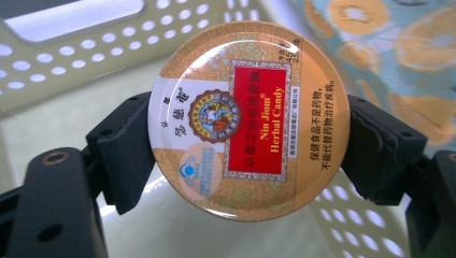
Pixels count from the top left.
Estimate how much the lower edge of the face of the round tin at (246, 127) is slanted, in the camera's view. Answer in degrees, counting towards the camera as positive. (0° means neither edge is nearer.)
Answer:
5
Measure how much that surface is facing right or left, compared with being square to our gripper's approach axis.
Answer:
0 degrees
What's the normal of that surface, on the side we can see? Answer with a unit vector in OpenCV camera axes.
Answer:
[0.00, -0.08, -1.00]
